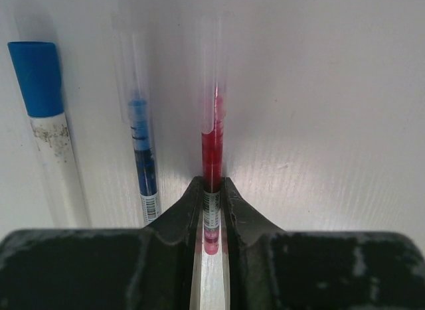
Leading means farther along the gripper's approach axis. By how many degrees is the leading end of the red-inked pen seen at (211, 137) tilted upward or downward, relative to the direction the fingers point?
62° up
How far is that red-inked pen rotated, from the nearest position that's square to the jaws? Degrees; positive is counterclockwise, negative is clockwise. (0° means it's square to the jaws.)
-2
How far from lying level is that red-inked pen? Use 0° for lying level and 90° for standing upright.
5°
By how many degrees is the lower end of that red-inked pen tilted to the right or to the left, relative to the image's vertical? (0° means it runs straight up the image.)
1° left
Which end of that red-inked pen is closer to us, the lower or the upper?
Upper
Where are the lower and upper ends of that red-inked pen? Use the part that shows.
(210, 253) and (213, 15)
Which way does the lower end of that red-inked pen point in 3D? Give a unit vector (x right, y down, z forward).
x=-0.01, y=0.92, z=0.38
